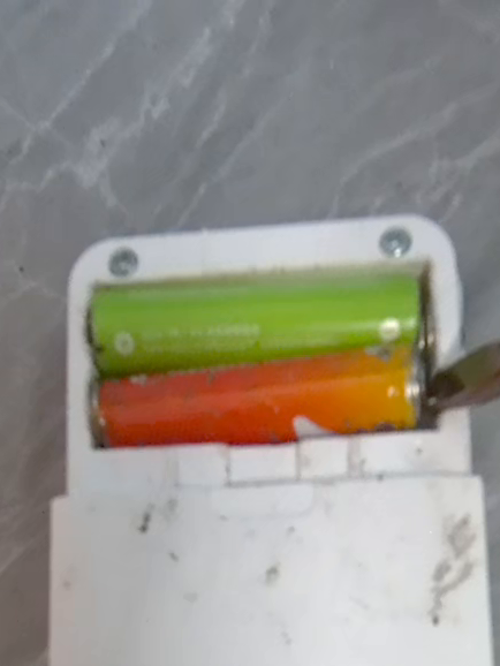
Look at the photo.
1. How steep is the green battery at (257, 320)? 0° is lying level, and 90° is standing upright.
12°
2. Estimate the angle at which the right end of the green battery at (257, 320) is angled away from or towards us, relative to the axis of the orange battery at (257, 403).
Away by 2°
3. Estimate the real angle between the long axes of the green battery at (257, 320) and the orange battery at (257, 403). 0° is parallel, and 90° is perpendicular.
2°
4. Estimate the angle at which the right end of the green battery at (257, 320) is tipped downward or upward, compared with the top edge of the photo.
Up by 6°
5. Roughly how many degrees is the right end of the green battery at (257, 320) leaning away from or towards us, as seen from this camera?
Towards by 4°
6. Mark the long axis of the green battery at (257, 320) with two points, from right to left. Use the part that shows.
(424, 302) and (90, 338)
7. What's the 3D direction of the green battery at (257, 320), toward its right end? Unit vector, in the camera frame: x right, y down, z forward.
x=0.99, y=-0.10, z=-0.07
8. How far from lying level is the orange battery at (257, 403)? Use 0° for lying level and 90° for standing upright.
10°
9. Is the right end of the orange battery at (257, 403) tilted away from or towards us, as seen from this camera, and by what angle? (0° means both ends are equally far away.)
Towards by 7°
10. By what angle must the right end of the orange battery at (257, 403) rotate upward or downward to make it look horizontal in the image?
Turn it down by 6°
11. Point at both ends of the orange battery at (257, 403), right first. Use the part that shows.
(421, 387) and (93, 420)
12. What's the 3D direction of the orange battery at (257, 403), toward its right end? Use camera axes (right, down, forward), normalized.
x=0.99, y=-0.10, z=-0.11
